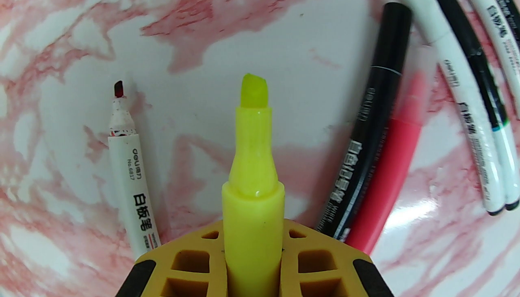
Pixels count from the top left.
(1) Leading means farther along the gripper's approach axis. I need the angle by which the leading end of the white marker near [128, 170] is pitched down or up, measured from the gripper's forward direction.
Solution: Up by 57 degrees
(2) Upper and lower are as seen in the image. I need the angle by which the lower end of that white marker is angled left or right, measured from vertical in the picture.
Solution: Right by 9 degrees
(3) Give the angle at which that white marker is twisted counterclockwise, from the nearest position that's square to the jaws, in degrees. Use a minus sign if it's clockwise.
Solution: 8
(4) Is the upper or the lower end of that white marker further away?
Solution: The lower end
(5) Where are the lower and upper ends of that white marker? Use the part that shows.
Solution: [147, 258] and [118, 80]
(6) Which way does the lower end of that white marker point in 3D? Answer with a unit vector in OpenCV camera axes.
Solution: x=0.12, y=0.99, z=0.11
